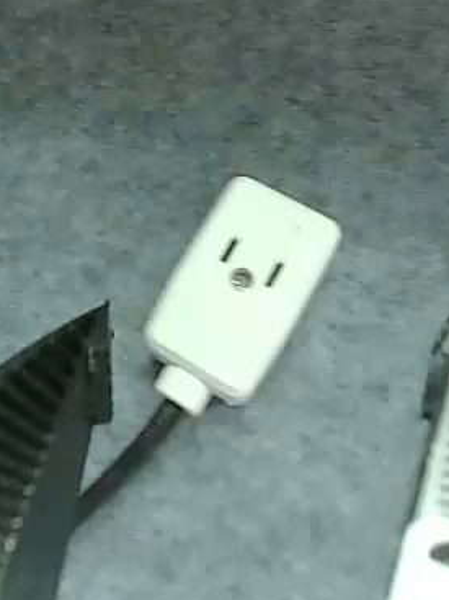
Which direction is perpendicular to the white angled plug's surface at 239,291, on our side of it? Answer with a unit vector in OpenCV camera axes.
[-0.03, -0.23, -0.97]
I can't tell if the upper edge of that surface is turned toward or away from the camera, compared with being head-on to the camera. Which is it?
Away
